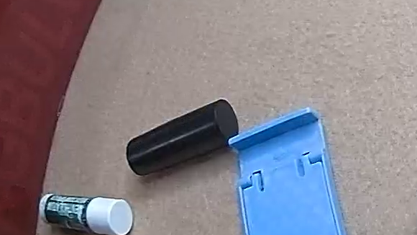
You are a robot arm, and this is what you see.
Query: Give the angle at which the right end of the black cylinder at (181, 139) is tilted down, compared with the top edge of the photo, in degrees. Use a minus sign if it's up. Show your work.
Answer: Ends: right (236, 117); left (128, 163)
Result: -23
